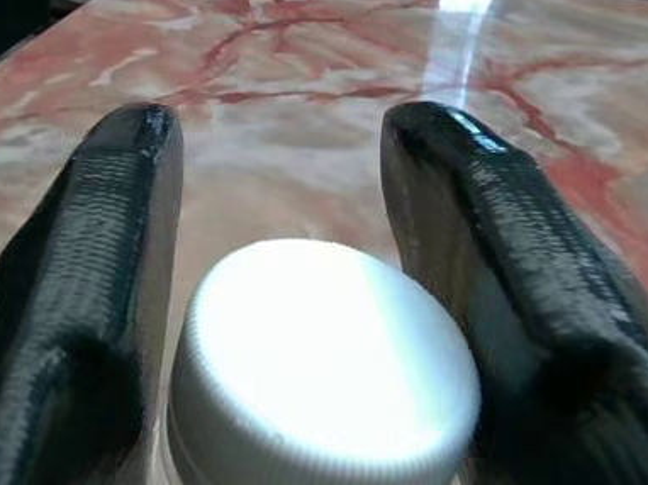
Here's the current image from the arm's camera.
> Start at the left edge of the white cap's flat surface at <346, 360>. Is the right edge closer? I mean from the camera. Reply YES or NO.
NO
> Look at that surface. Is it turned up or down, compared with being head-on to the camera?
Up
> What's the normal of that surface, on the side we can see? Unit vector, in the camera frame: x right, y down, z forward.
(0.14, -0.72, -0.68)
